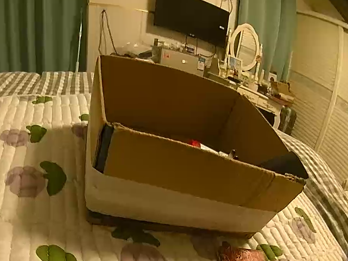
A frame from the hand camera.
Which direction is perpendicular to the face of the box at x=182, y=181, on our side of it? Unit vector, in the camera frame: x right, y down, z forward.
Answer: (0.22, 0.53, -0.82)
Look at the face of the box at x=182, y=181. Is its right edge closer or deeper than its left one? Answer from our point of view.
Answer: Deeper.
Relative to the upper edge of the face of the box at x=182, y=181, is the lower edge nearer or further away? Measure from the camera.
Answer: Further away.
